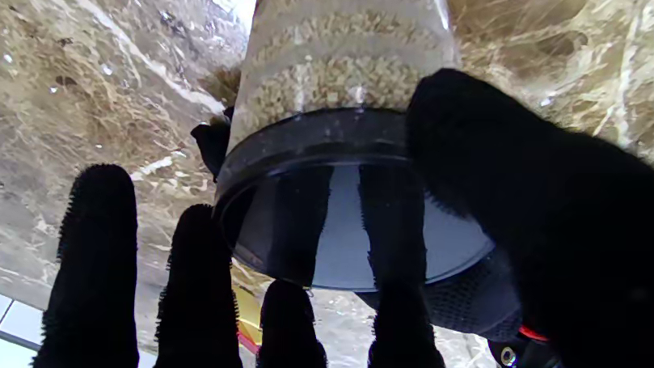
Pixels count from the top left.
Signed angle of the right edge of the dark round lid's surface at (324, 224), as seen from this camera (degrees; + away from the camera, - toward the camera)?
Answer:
-7
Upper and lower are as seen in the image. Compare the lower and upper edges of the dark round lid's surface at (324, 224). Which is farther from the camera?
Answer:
lower
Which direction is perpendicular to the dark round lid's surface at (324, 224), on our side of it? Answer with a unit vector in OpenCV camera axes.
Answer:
x=-0.07, y=0.77, z=-0.64
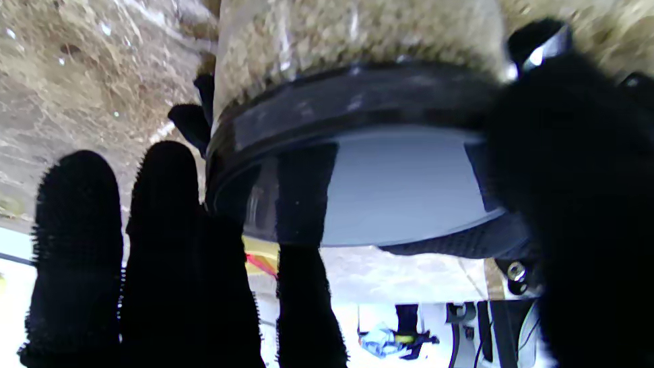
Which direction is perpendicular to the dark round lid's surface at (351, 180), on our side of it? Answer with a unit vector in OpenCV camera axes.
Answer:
x=0.06, y=0.85, z=-0.52
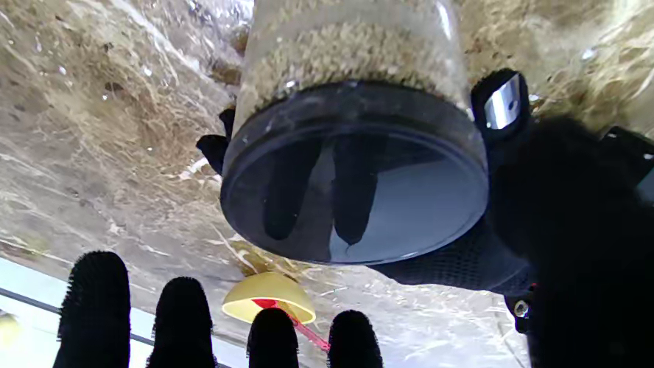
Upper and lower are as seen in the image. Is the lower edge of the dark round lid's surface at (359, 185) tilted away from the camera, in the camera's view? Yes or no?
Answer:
yes
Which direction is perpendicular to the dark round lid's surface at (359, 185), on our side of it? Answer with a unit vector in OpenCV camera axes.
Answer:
x=0.02, y=0.73, z=-0.68
